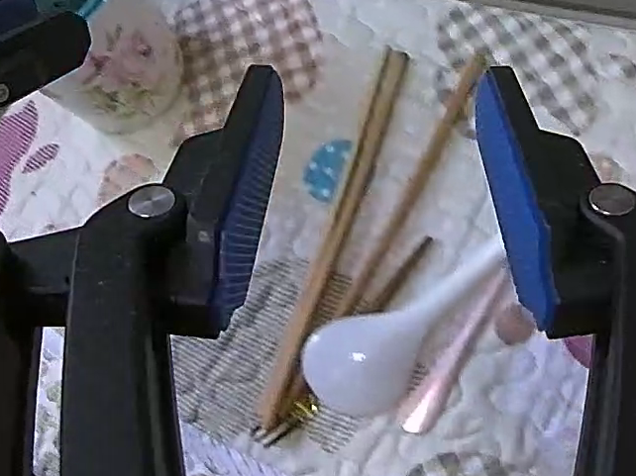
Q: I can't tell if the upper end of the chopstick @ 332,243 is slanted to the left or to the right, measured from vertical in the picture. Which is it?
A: right
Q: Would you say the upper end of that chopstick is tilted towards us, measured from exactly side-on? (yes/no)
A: no
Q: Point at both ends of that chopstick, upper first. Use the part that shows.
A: 400,51 and 260,429
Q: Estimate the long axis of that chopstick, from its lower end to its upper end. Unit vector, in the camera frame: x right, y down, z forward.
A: x=0.34, y=-0.92, z=0.18
